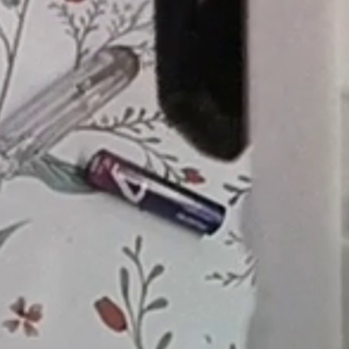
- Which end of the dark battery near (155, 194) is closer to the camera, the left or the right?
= The left end
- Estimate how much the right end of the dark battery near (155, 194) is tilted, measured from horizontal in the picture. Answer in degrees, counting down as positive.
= 25
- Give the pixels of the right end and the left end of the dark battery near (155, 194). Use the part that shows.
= (221, 225) and (88, 164)
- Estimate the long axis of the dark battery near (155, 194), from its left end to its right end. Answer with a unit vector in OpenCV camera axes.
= x=0.84, y=0.42, z=0.34
